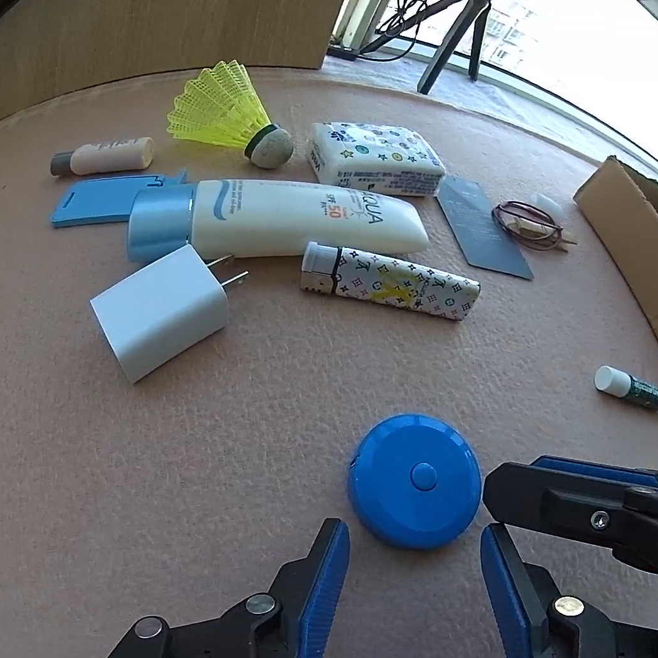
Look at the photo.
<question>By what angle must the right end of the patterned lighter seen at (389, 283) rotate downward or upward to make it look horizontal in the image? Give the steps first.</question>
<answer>Ends: right (476, 305); left (301, 266)
Result: turn it up by 13°</answer>
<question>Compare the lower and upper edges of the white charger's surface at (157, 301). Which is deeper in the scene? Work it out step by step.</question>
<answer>Normal (right, down, forward): [0.20, -0.55, -0.81]
Result: upper</answer>
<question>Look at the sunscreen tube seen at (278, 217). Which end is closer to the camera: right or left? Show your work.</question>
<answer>Ends: right (430, 232); left (127, 223)
Axis, left to right (right, down, forward): [0.96, 0.00, 0.29]
Result: left</answer>
